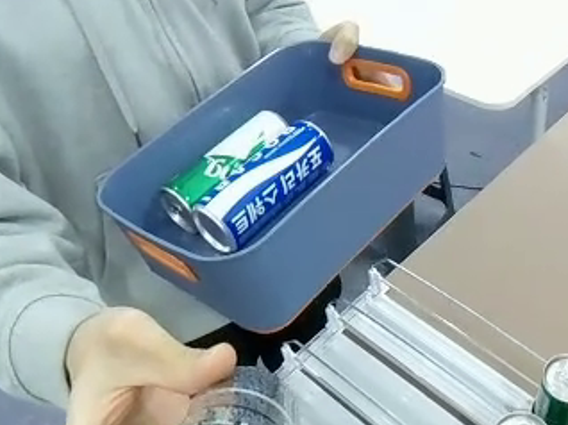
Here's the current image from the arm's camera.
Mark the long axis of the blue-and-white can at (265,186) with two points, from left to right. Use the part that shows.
(206,240) and (325,134)
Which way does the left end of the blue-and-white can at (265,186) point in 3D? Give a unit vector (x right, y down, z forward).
x=-0.66, y=0.62, z=-0.42
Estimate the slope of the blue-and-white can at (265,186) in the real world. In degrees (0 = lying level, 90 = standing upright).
1°
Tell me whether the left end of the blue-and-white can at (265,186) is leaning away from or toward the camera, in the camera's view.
Toward the camera
